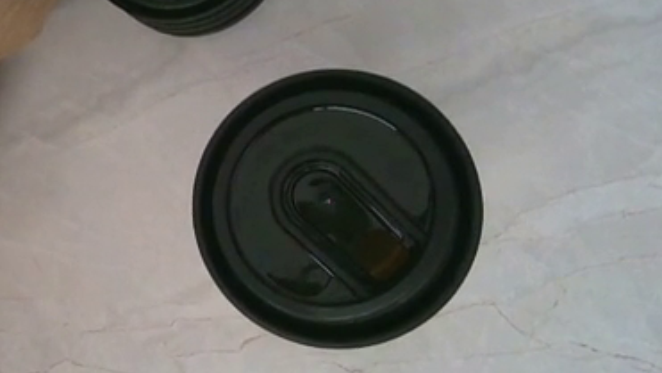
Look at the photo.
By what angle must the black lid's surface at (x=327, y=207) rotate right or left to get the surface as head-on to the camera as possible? 0 degrees
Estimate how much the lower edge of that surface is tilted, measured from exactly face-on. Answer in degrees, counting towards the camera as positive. 2
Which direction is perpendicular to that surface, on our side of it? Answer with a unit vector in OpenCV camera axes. x=0.00, y=-0.07, z=-1.00
